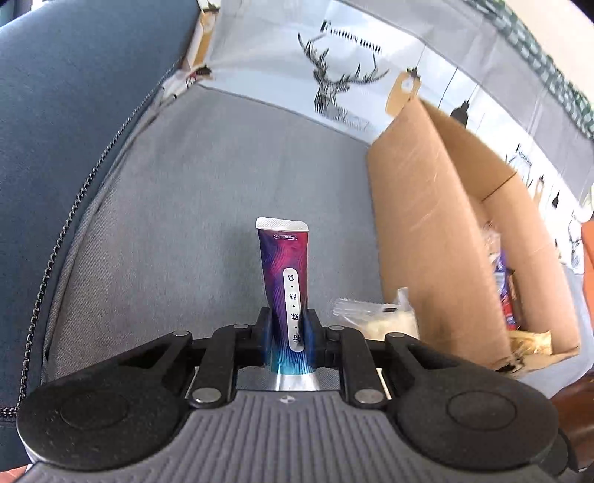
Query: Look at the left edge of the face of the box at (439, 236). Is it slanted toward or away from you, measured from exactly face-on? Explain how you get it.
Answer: Normal (right, down, forward): x=-0.93, y=-0.25, z=-0.27
Result: Away.
